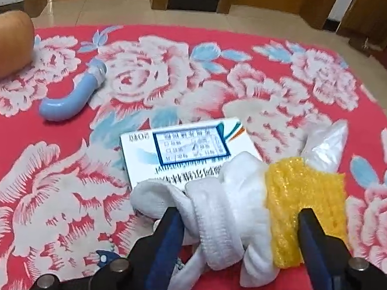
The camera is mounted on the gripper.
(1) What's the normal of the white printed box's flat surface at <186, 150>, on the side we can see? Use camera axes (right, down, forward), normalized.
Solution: [0.19, -0.60, -0.78]
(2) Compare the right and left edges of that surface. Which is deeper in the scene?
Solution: Right
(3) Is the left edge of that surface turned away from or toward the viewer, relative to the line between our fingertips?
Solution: Toward
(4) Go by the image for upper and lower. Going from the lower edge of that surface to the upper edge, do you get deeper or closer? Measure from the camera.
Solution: Deeper
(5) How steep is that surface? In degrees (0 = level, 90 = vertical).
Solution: 3 deg
